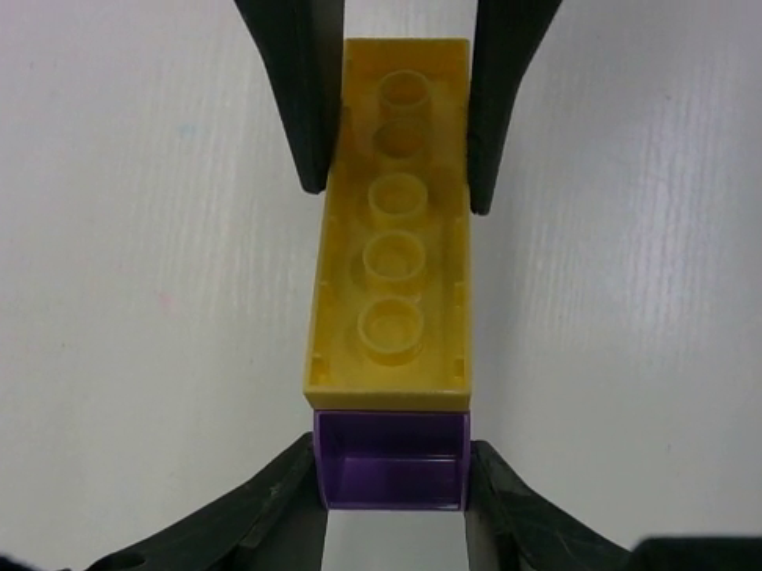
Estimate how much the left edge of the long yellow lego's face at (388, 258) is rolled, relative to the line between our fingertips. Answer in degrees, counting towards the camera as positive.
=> -1
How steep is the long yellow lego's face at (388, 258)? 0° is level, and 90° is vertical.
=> 19 degrees
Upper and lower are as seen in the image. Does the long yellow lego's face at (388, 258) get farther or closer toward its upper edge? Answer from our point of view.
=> Farther
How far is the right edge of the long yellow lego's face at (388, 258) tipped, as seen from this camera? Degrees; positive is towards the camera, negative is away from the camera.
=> 5
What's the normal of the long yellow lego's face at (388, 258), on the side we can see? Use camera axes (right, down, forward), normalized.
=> [-0.09, -0.48, -0.87]
